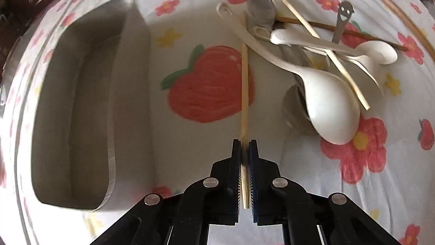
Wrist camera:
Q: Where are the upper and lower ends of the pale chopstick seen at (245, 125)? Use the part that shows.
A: (244, 42) and (245, 208)
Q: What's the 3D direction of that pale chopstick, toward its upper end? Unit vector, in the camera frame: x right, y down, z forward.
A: (0.06, -0.91, 0.41)
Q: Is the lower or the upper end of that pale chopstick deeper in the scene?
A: the upper end
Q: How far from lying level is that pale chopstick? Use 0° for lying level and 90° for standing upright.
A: 6 deg
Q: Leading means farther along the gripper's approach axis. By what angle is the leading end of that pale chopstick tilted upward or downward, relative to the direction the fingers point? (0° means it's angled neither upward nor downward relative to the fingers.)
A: 43 deg upward
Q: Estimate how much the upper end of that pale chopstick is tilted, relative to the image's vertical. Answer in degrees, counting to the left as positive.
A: 0
